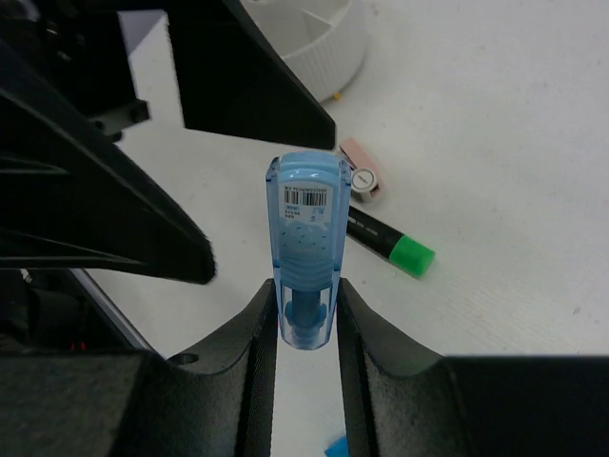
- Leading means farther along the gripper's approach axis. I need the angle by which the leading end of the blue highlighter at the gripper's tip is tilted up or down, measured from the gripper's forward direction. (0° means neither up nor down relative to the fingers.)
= Up by 72 degrees
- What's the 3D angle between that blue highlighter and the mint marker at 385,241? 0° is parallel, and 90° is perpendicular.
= 81 degrees
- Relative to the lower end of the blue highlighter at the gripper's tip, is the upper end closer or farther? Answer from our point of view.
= Closer
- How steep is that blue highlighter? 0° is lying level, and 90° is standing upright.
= 47 degrees
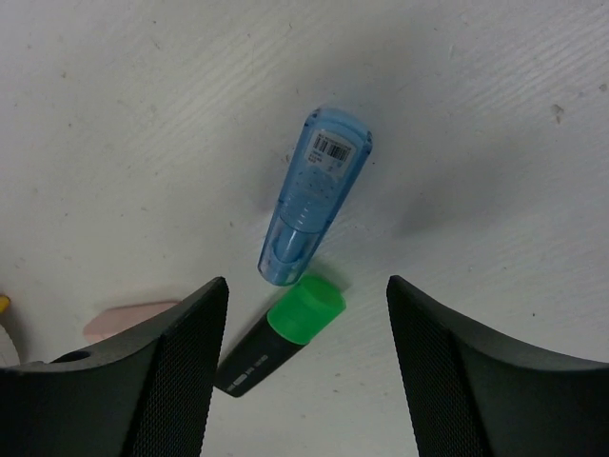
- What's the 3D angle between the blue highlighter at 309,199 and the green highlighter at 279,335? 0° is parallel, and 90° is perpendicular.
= 14 degrees
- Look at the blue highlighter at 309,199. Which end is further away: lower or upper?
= The lower end
